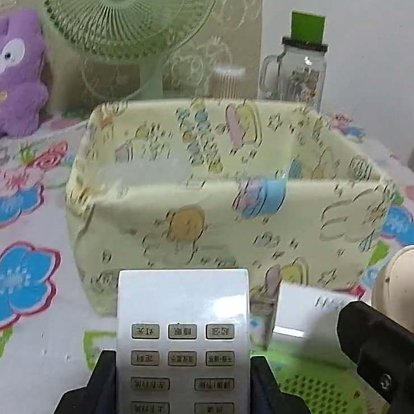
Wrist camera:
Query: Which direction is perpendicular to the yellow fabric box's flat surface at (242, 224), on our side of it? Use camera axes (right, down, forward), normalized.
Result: (0.18, 0.57, -0.80)
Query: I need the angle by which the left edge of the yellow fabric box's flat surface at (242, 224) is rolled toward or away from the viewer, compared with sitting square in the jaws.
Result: toward the viewer by 7 degrees
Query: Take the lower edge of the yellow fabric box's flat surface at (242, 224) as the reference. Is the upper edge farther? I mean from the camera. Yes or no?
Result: no
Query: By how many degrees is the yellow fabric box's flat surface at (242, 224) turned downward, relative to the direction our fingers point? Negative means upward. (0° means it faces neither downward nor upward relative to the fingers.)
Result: 30
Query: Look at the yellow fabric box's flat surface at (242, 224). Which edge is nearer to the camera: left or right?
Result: the left edge
